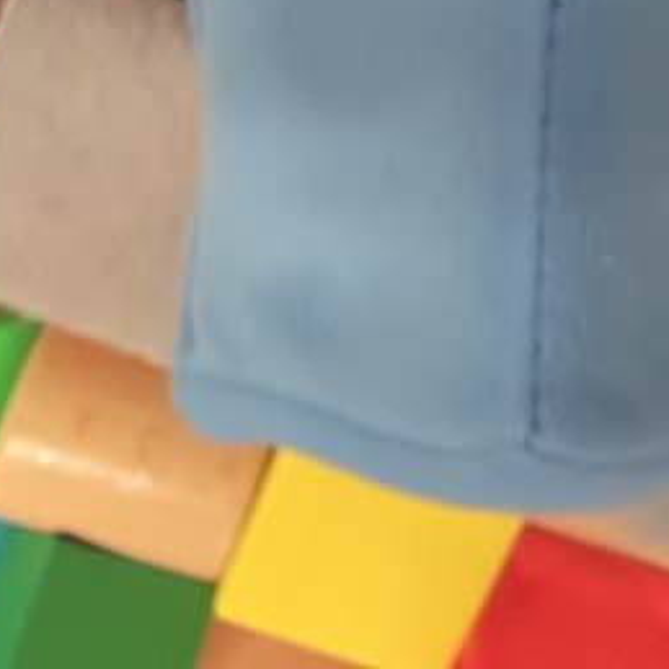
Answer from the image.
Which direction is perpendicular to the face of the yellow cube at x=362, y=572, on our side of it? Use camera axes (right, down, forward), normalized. x=-0.08, y=0.49, z=-0.87
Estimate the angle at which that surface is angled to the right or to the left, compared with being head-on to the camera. Left by 3 degrees.
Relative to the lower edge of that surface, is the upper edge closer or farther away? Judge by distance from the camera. Closer.
